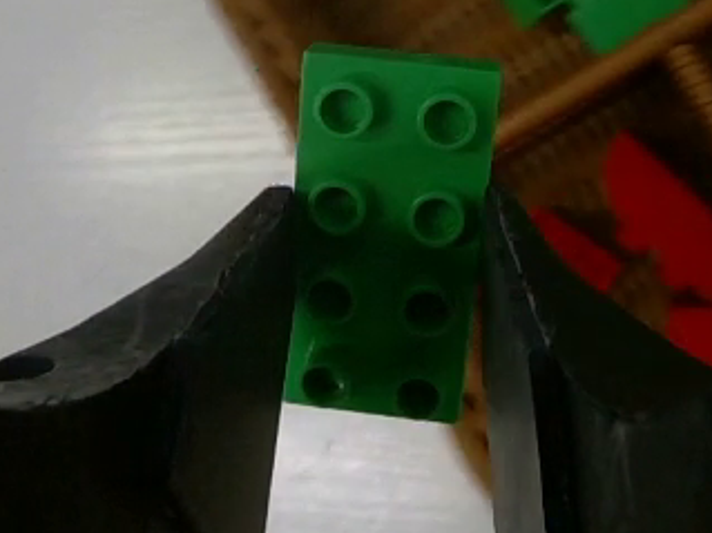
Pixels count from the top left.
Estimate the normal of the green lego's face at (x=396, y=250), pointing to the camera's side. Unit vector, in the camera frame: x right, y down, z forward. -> x=-0.08, y=0.36, z=-0.93
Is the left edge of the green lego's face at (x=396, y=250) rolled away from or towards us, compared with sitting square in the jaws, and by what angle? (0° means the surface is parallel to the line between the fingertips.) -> 0°
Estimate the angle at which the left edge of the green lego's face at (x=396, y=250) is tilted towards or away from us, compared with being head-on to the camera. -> away from us by 2°
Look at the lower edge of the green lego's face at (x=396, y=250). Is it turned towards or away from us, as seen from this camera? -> away from us
